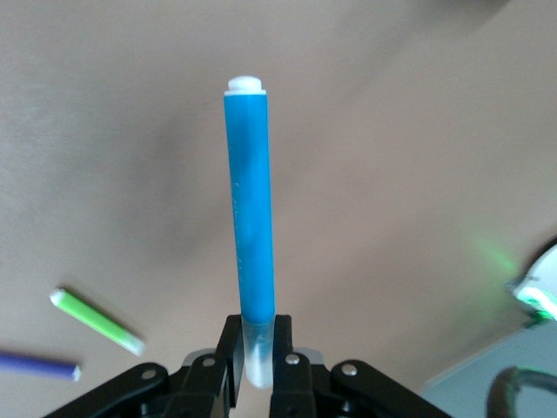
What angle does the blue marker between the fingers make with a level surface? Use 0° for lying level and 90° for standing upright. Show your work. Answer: Ends: upper (244, 76); lower (264, 388)
Axis, lower to upper (right, down, forward): x=-0.03, y=-0.93, z=-0.36
Up: x=0.21, y=0.59, z=-0.78
Result: 15 degrees.
